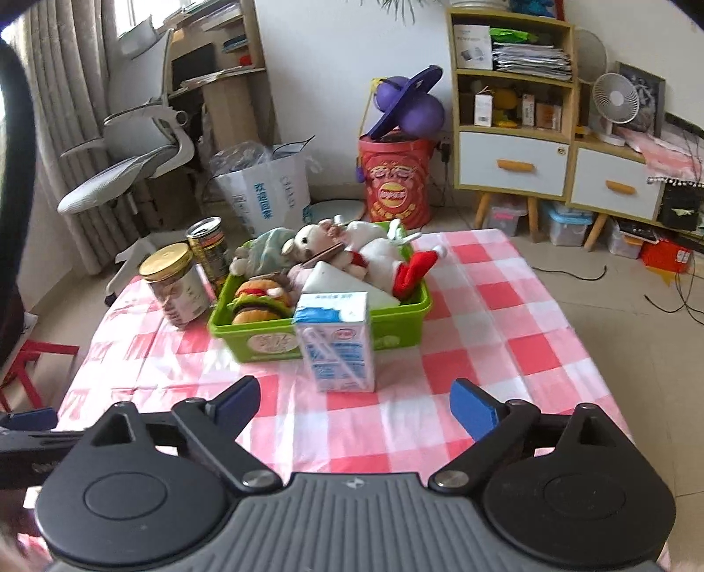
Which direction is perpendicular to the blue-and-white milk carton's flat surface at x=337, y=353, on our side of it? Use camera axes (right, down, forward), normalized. (-0.05, 0.59, -0.80)
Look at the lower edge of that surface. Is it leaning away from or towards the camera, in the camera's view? Away
